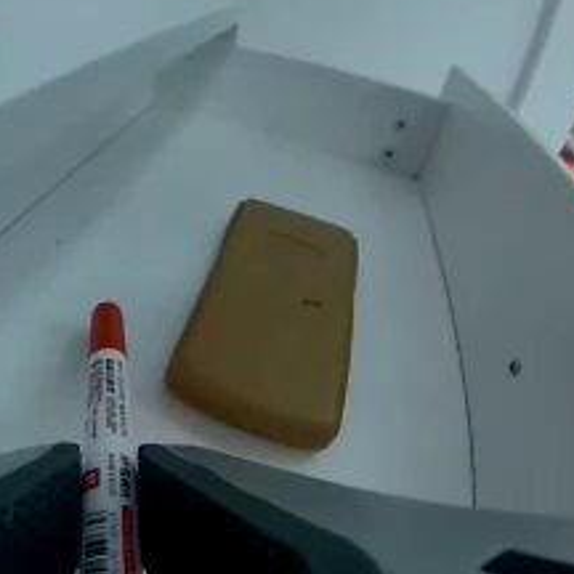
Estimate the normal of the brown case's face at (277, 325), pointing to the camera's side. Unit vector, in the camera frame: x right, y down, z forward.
x=0.33, y=-0.68, z=-0.66
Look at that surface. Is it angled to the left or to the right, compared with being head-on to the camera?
Right.
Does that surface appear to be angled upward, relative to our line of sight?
Yes.
